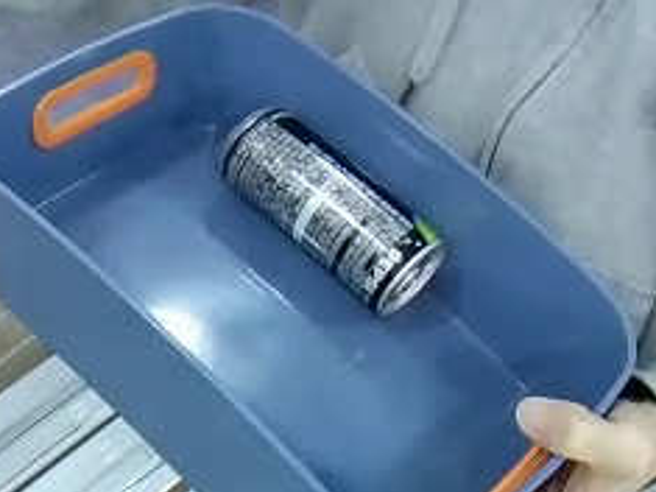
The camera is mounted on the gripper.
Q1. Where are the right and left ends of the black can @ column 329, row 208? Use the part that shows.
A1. column 422, row 288 and column 232, row 131

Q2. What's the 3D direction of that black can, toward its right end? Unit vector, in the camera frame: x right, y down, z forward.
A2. [0.72, 0.62, -0.31]

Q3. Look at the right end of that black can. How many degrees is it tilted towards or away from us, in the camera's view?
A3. 20 degrees towards.

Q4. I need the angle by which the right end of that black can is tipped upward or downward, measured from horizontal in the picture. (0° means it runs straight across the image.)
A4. 40 degrees down.

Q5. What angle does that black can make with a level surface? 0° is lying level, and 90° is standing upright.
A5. 0 degrees.

